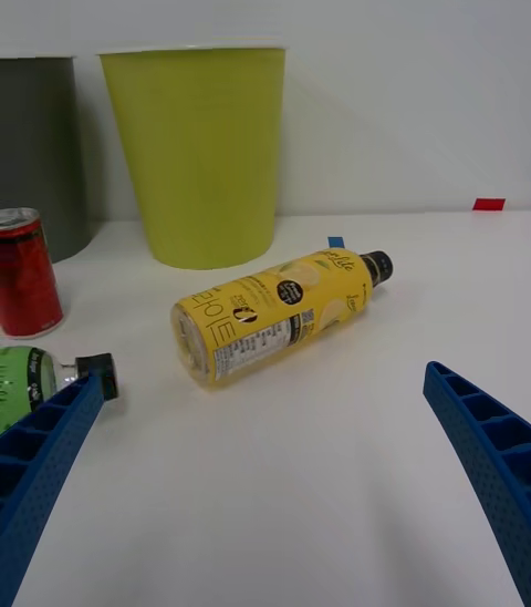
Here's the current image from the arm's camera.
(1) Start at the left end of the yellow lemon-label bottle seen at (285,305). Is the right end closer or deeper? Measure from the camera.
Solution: deeper
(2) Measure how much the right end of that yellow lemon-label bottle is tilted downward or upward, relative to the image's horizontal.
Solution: up by 24°
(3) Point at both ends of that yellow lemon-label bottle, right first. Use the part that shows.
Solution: (389,258) and (181,352)
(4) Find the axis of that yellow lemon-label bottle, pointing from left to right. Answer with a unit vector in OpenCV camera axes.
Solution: [0.80, -0.35, 0.49]
